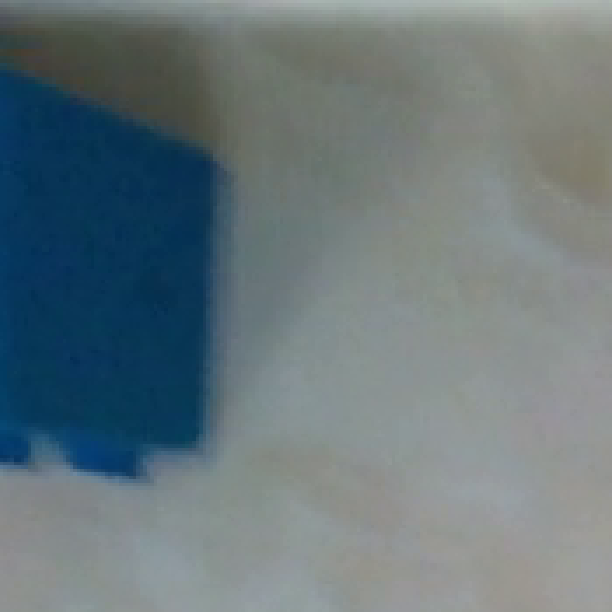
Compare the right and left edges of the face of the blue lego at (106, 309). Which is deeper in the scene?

The right edge

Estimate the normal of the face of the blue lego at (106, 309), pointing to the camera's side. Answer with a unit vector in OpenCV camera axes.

[0.78, 0.05, -0.62]

